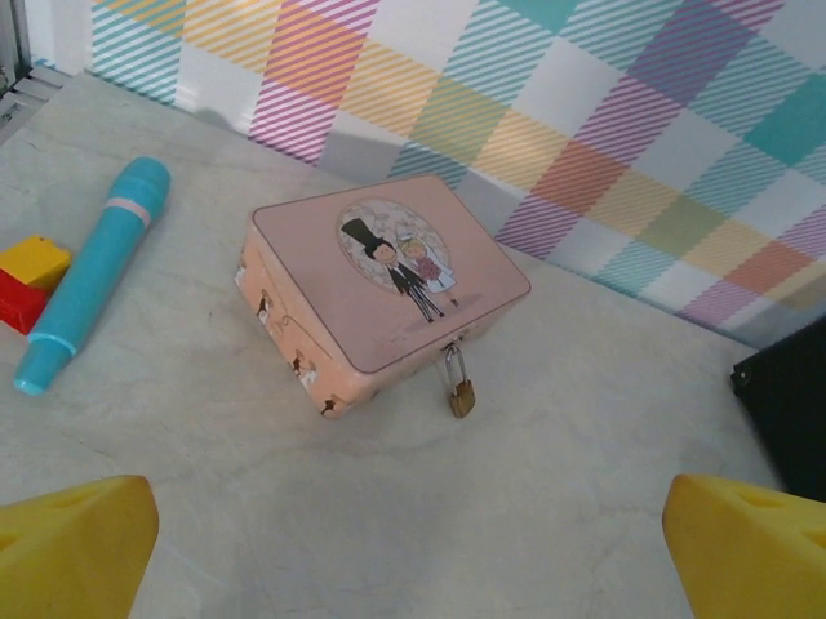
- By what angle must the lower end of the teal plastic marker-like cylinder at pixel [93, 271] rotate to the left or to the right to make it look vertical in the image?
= Turn it 28° right
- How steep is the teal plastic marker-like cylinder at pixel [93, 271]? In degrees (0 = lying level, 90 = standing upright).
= 5°
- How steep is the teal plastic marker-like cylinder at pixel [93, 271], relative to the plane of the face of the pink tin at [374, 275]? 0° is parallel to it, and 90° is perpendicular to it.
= 5°
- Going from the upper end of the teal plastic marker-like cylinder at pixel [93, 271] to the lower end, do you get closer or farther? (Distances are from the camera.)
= Closer
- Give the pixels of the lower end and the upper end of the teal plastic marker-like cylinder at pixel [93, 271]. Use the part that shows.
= [27, 393] and [155, 159]
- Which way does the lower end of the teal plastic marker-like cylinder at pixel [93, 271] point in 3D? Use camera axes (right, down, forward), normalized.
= (-0.07, 0.82, -0.57)
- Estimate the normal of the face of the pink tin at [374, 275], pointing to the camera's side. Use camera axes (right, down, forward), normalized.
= (0.43, -0.55, -0.71)
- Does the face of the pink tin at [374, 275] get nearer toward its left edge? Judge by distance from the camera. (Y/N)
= Y
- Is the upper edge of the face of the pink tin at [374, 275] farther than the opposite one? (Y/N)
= Y
